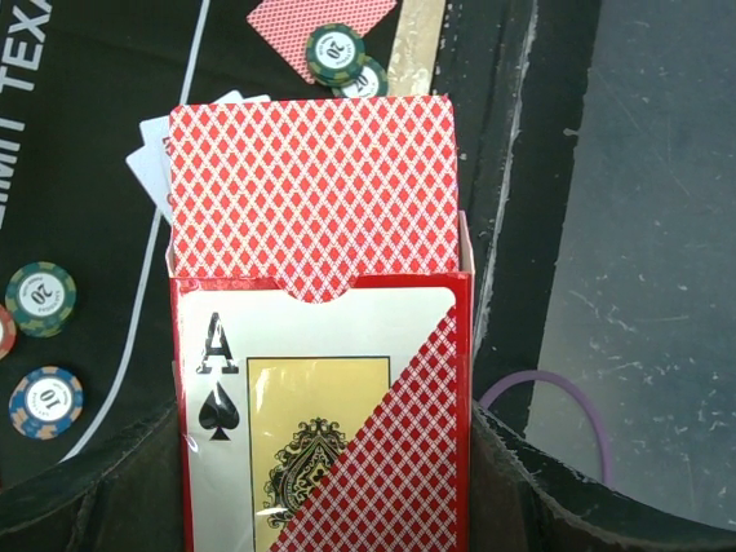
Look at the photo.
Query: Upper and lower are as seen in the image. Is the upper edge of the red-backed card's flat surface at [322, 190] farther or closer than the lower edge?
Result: farther
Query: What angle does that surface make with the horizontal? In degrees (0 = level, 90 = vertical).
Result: 7°
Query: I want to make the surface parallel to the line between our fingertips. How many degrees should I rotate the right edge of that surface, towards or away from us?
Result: turn it away from us by 1°
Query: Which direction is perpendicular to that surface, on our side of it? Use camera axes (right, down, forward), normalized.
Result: (0.02, -0.11, -0.99)
